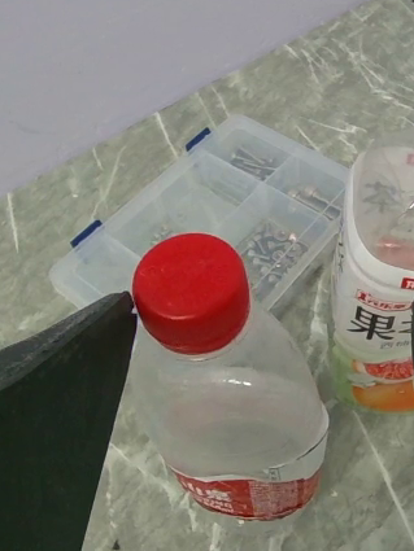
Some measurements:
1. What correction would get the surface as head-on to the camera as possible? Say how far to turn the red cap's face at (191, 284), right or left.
turn it 13 degrees right
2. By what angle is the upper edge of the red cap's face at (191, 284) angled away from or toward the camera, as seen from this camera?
32 degrees away
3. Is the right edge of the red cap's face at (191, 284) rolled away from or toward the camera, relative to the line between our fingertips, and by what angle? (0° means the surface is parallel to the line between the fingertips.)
3 degrees toward
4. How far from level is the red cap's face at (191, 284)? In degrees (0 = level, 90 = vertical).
2 degrees
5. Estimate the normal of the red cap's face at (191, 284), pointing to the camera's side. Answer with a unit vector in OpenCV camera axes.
x=-0.17, y=-0.53, z=-0.83
